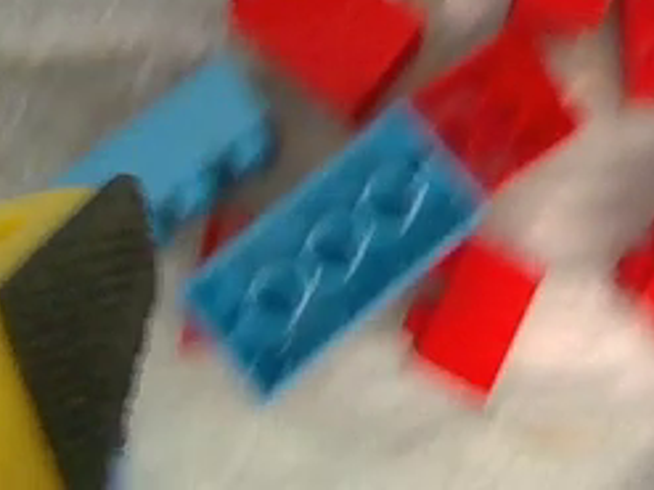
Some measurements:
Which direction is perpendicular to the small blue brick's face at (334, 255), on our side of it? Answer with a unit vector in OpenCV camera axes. (-0.14, 0.15, -0.98)
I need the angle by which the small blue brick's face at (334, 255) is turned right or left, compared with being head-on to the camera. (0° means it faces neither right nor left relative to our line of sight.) 8° left
